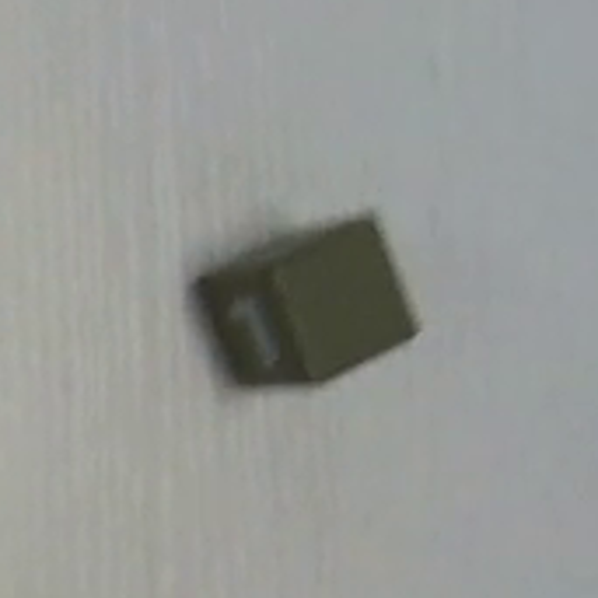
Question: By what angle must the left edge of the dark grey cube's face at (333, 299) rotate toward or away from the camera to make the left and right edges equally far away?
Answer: Turn it away from the camera by 35°.

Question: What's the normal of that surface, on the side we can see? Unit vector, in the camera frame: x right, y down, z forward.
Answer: (0.55, -0.07, -0.83)

